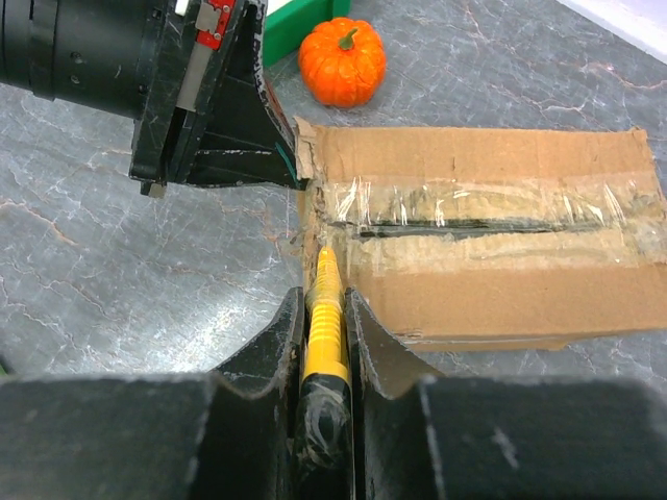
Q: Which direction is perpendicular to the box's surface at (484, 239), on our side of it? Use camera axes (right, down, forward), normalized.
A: [0.01, -0.34, -0.94]
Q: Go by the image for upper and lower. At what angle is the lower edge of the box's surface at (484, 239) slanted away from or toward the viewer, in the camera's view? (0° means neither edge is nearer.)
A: toward by 23°
